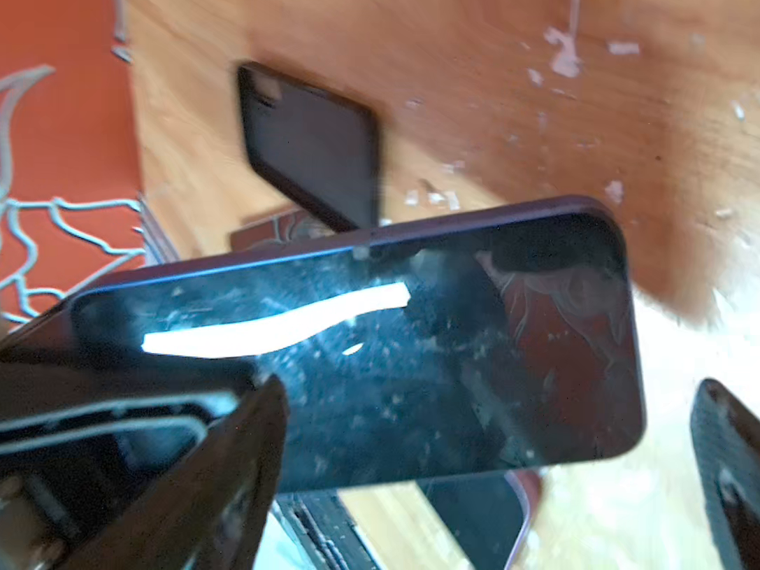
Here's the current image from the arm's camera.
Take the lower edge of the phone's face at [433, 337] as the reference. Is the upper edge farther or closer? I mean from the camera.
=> closer
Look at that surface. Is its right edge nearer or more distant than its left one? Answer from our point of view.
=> nearer
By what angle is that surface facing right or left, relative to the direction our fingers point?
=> 6° left
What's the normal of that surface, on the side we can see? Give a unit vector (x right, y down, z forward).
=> [-0.29, 0.49, -0.82]
